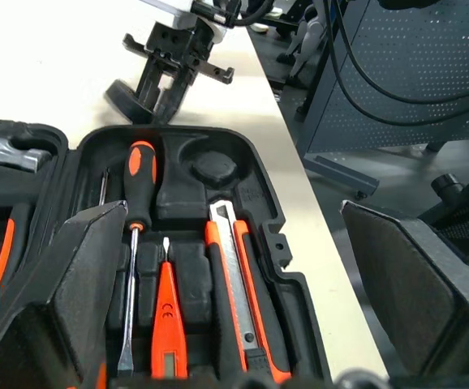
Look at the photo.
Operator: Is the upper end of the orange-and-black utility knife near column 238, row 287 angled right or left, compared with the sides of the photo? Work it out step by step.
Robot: Ends: upper column 220, row 200; lower column 259, row 387
Result: Left
